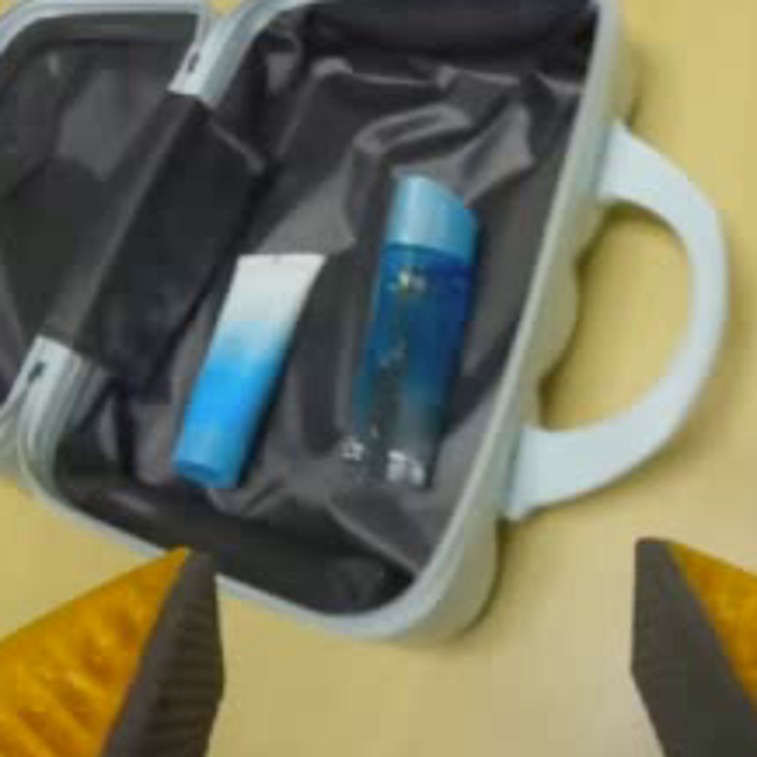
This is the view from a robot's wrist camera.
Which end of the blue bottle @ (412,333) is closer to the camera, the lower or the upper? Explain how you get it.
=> Ends: upper (439,180); lower (384,485)
Axis, lower to upper (right, down, forward): x=0.16, y=-0.97, z=0.20
Result: Lower.
